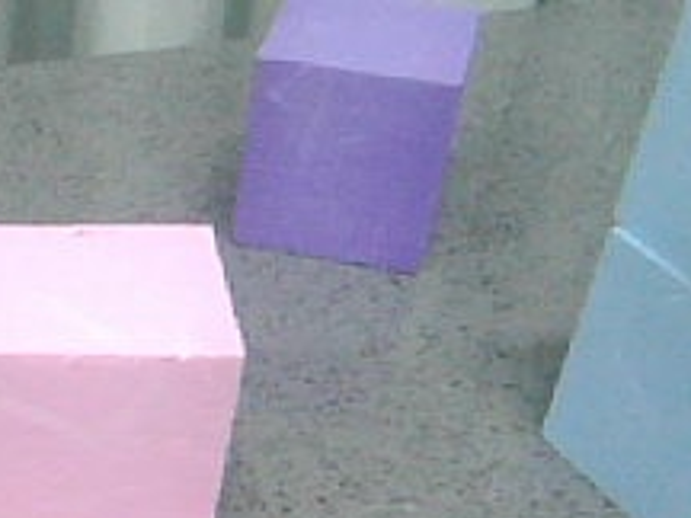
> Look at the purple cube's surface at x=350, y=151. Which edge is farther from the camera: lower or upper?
the lower edge
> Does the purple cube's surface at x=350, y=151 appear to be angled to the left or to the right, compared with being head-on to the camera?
to the left
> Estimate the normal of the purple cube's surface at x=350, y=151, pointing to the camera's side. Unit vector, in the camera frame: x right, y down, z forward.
x=-0.15, y=0.45, z=-0.88
